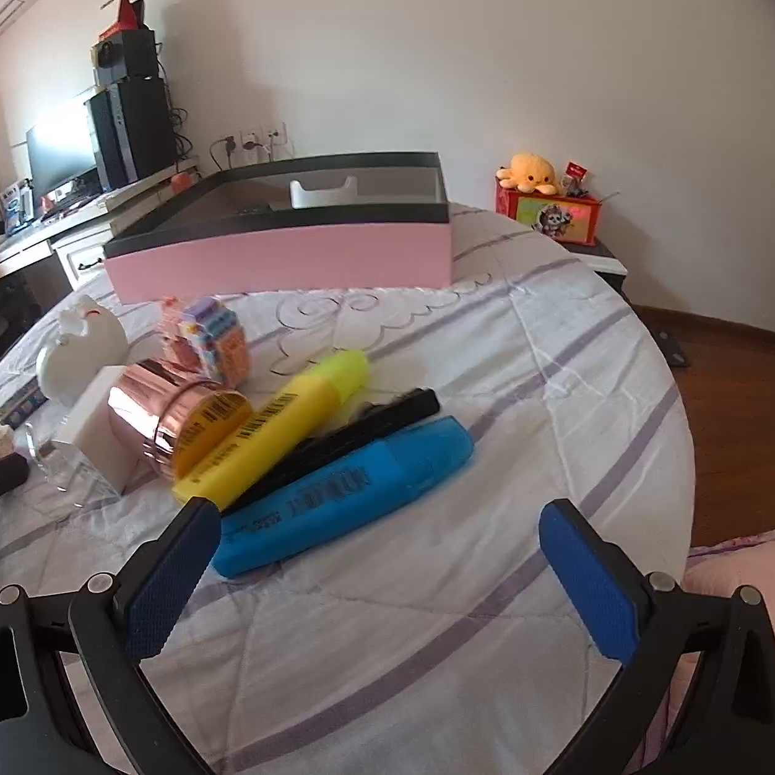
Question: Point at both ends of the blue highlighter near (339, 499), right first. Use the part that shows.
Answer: (469, 434) and (208, 556)

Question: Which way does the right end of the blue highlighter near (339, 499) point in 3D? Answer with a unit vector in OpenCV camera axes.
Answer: (0.88, -0.39, 0.26)

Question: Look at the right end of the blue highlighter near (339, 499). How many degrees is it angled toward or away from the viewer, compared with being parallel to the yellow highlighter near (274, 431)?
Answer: 25° toward the viewer

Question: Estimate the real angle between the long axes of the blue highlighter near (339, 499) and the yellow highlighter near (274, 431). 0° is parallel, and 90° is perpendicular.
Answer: 35°

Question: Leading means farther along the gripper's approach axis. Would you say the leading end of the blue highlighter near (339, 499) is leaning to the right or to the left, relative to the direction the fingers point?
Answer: to the right

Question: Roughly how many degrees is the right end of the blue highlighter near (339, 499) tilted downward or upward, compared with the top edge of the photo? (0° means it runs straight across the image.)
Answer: 25° upward

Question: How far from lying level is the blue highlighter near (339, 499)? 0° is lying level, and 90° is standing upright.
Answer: 4°

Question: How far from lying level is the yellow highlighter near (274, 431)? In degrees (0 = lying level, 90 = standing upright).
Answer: 6°

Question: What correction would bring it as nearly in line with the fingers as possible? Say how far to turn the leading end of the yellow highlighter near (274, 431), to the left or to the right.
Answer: turn it 32° to the left

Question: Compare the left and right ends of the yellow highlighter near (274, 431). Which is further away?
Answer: the right end

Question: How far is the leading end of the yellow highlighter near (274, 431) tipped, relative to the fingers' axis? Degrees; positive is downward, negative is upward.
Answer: -24

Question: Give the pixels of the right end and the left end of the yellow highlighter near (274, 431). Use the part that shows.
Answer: (361, 351) and (189, 512)

